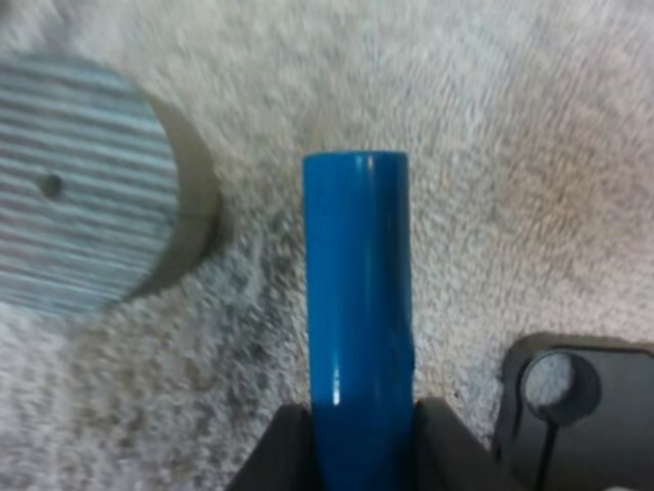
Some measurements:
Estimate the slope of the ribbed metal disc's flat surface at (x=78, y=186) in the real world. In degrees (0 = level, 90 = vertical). 1 degree
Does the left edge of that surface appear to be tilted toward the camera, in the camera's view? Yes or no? no
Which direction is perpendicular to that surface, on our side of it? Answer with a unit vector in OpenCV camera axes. (-0.07, 0.09, -0.99)
